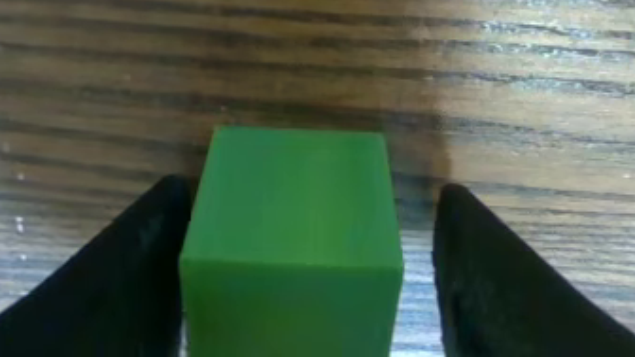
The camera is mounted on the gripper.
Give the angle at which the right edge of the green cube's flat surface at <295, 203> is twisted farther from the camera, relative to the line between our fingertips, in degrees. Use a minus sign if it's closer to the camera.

5

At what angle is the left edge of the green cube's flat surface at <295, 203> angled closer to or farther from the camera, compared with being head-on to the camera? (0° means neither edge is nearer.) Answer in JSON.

{"direction": "closer", "degrees": 3}

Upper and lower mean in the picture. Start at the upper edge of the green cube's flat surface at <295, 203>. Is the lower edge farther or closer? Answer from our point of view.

Closer

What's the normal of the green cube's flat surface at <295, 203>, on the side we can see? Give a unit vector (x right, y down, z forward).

x=0.06, y=-0.71, z=-0.70

